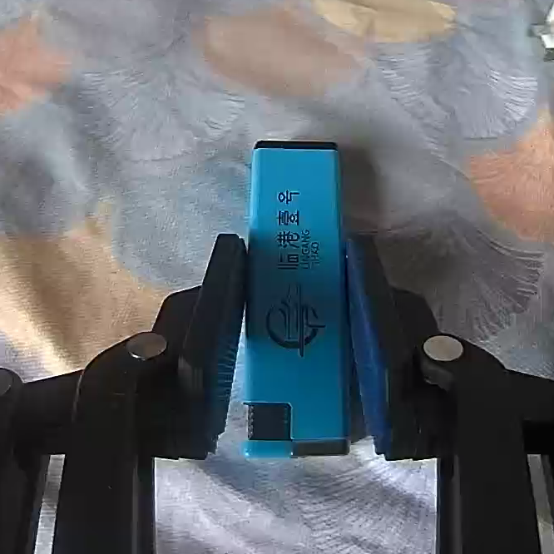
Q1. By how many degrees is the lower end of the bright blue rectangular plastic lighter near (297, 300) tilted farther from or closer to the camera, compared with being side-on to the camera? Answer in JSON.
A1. {"direction": "closer", "degrees": 17}

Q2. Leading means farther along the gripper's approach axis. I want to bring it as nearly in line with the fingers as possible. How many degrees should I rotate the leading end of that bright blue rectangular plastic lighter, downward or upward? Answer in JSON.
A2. {"turn": "down", "degrees": 39}

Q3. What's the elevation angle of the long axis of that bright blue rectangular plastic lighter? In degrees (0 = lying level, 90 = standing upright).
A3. 1°

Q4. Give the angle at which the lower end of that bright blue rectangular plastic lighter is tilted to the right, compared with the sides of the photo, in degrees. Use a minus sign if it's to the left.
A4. 1

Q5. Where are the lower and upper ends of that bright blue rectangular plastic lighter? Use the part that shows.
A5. (299, 457) and (295, 140)

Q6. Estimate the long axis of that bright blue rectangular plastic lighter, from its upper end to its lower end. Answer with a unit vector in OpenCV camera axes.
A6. x=-0.01, y=0.95, z=-0.30

